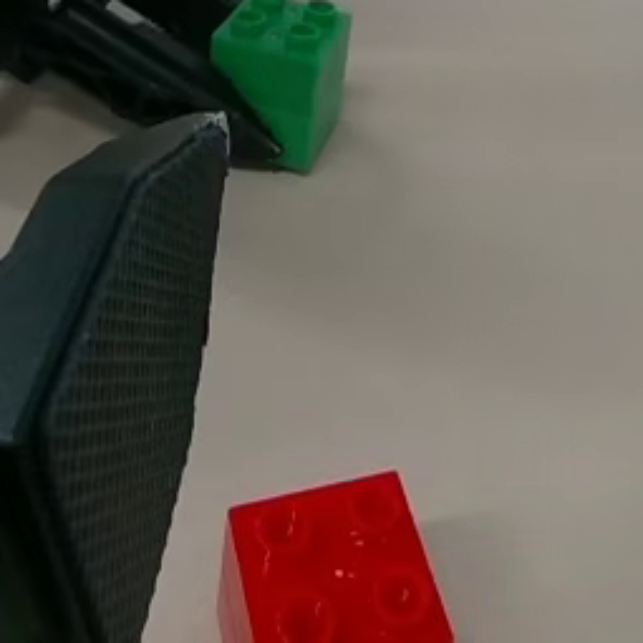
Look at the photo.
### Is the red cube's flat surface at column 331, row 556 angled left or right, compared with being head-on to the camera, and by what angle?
5° right.

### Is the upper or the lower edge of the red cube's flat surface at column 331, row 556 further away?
Upper.

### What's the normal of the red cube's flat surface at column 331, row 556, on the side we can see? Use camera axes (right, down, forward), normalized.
[0.07, -0.63, -0.77]

